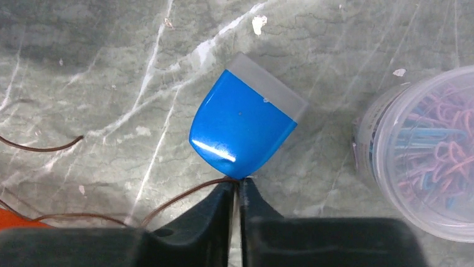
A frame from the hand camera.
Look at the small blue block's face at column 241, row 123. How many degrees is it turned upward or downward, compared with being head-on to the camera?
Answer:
downward by 3 deg
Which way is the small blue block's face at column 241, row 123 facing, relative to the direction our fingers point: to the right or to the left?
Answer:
to the left
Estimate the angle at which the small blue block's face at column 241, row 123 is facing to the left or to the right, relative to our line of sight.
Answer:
to the left by 8 deg
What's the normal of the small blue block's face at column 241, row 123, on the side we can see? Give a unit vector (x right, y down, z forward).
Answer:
[-0.16, 0.09, -0.98]
